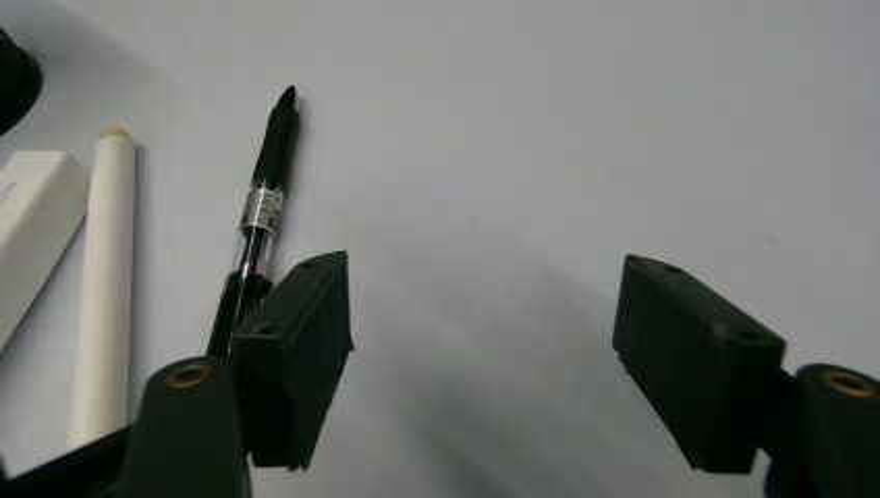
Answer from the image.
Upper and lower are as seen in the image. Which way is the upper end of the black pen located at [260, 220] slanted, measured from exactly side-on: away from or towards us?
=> away from us
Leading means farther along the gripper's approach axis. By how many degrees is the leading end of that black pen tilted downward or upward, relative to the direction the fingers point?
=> upward by 41°
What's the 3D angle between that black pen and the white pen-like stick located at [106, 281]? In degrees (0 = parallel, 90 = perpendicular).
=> 18°
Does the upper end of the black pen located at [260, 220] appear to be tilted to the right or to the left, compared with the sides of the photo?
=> to the right
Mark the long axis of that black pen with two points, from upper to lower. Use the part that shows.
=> [293, 86] and [227, 356]
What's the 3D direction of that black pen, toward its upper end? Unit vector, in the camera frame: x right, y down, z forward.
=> (-0.01, -0.85, 0.53)
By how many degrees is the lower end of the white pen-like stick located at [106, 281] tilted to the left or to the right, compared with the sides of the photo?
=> to the left by 3°
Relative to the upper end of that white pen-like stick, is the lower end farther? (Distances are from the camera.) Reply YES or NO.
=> NO
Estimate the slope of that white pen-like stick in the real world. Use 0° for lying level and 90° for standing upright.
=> 0°
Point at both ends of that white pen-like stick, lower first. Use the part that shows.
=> [97, 442] and [115, 127]
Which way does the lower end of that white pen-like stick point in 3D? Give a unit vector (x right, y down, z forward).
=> (0.32, 0.80, -0.50)
